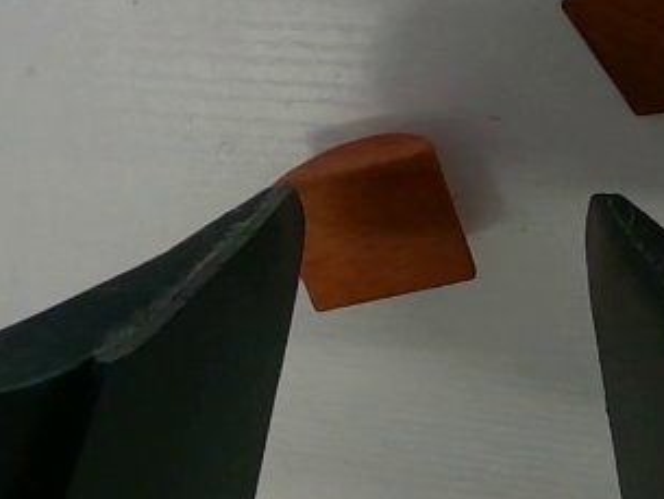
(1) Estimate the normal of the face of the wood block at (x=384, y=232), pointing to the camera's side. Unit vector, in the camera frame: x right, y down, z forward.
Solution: [-0.25, 0.48, -0.84]
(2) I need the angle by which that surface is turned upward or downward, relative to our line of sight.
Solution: 28 deg down
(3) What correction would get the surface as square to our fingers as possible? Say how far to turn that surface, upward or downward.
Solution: turn it 31 deg down
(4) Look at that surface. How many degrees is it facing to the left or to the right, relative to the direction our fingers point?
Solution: 7 deg left
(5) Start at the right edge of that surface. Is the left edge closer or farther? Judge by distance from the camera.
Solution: farther
